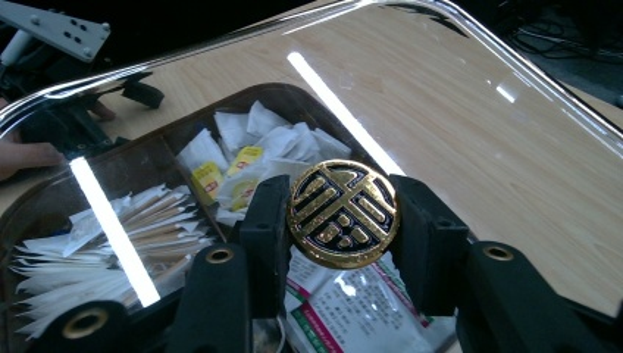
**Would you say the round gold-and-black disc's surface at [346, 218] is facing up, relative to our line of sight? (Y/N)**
Y

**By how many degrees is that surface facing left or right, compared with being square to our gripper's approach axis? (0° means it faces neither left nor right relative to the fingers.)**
Left by 8 deg.

